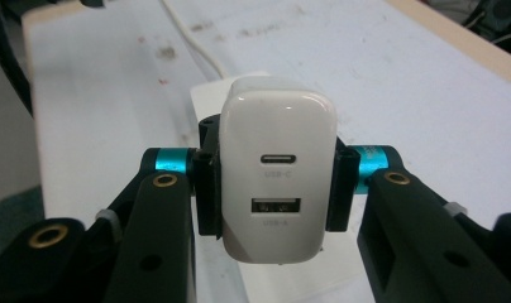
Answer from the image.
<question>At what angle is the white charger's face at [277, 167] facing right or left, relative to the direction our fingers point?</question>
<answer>1° right.</answer>
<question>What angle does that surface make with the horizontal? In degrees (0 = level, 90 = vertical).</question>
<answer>51°.</answer>
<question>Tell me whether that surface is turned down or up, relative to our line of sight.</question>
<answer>Down.</answer>
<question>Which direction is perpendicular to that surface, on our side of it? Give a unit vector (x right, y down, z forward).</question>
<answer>[0.07, 0.29, -0.96]</answer>
